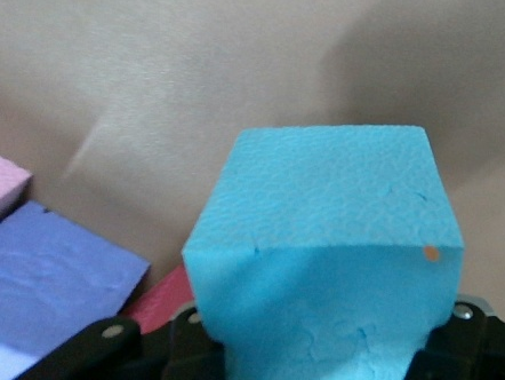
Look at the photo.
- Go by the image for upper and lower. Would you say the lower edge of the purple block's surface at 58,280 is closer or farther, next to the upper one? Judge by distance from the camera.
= closer
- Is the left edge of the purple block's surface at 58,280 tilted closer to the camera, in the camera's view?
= yes
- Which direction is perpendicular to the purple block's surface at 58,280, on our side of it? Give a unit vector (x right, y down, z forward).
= [0.48, -0.64, -0.61]
